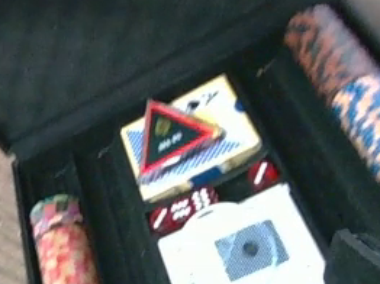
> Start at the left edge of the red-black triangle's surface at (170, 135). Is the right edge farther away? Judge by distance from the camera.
Nope.
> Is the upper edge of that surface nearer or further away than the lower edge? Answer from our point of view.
Further away.
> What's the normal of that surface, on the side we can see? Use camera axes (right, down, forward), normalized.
x=-0.35, y=-0.44, z=-0.83
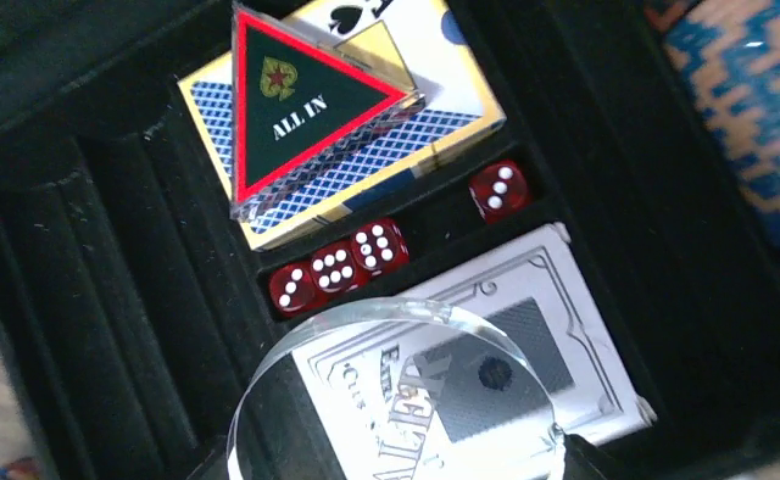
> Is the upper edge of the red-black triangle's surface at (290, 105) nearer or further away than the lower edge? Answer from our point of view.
Further away.
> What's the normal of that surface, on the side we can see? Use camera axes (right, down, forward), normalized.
x=-0.15, y=-0.11, z=-0.98
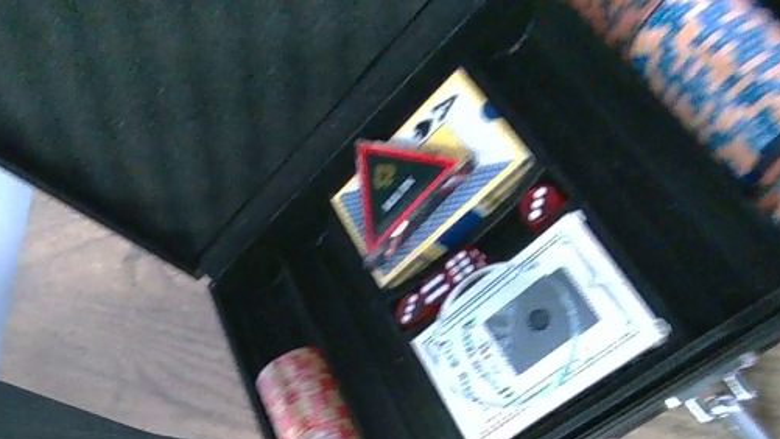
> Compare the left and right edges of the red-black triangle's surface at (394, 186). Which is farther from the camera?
Left.
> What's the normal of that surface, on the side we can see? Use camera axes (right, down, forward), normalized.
x=-0.54, y=-0.29, z=-0.79
